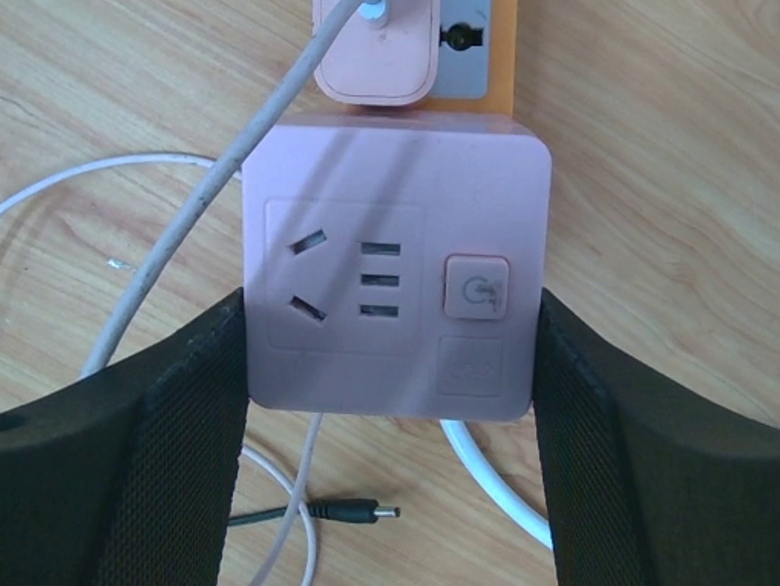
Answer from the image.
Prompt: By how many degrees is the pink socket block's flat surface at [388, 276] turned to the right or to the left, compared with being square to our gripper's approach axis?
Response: 1° left

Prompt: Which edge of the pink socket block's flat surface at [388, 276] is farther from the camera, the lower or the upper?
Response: lower

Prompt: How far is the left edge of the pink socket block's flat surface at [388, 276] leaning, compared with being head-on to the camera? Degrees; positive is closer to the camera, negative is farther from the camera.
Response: -3

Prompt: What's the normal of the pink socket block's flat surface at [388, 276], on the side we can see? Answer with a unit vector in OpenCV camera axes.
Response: [-0.05, 0.28, -0.96]

